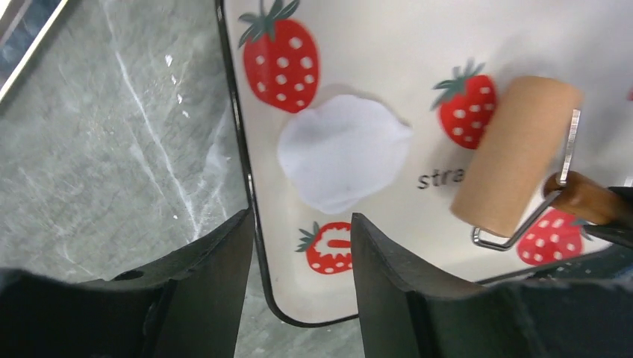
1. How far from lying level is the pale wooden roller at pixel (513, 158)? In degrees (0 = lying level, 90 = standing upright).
7 degrees
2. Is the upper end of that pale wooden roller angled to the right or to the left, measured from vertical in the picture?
to the right
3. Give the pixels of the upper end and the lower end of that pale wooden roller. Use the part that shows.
(552, 79) and (478, 228)
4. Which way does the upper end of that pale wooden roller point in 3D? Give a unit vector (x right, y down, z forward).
x=0.36, y=-0.92, z=-0.16
